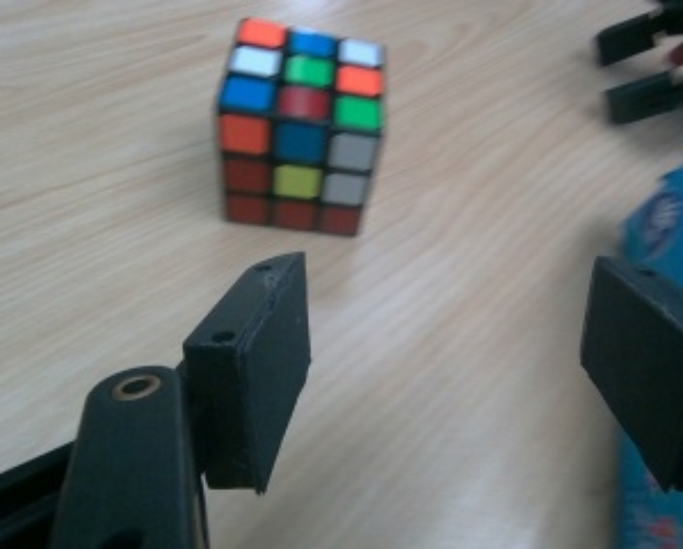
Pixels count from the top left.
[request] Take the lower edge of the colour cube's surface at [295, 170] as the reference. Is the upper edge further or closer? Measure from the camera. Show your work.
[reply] Normal (right, down, forward): [-0.03, 0.81, -0.59]
Result: closer
